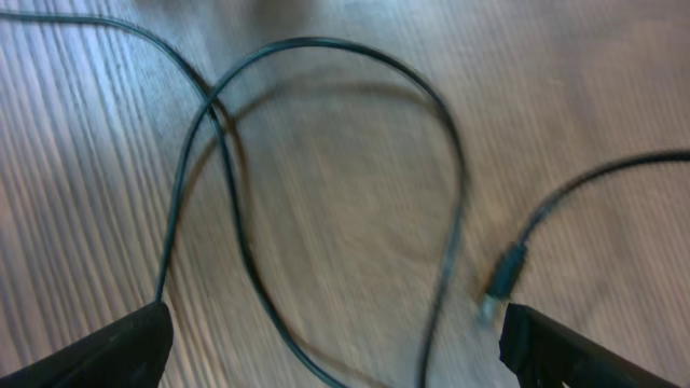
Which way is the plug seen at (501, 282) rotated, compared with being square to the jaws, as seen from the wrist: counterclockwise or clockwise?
Clockwise.
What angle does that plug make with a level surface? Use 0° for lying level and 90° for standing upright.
1°.
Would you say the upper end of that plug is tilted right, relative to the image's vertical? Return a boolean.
True
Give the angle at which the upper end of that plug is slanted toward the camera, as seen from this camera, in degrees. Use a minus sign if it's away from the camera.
10
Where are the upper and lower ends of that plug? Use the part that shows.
(522, 242) and (480, 322)
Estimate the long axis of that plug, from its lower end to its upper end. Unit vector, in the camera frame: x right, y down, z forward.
(0.39, -0.91, -0.14)
